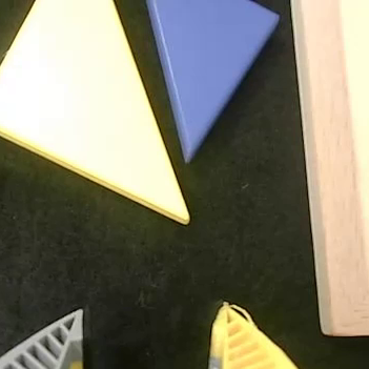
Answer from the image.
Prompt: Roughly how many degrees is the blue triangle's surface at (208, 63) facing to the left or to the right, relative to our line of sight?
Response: right by 5 deg

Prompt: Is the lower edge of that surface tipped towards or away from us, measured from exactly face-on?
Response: towards

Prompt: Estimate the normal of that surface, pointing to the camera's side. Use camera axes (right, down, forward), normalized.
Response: [0.05, -0.27, -0.96]

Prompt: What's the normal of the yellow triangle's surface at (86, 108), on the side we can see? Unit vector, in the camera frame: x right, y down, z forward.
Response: [0.07, -0.28, -0.96]

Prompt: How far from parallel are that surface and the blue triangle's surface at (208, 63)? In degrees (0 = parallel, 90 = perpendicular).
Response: 1 deg

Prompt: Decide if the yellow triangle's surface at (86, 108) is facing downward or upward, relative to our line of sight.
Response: up

